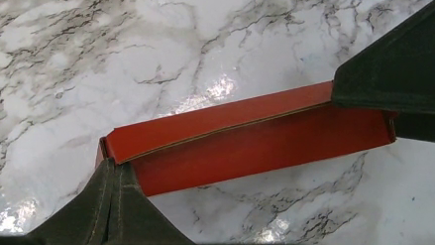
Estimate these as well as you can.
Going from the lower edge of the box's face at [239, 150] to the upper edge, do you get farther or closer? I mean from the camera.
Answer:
closer
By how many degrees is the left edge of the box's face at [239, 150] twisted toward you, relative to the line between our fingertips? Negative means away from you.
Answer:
12
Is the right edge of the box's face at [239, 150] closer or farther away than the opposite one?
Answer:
farther away
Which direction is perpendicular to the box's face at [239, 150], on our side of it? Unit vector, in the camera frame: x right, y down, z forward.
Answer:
(0.40, 0.08, -0.91)
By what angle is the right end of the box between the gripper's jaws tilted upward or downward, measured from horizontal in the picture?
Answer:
10 deg up
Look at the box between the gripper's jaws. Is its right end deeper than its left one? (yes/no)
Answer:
yes
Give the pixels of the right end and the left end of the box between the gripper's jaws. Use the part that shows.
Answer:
[394, 113] and [97, 165]
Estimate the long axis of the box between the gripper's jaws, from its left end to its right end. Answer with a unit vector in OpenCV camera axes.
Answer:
(0.91, -0.15, 0.38)
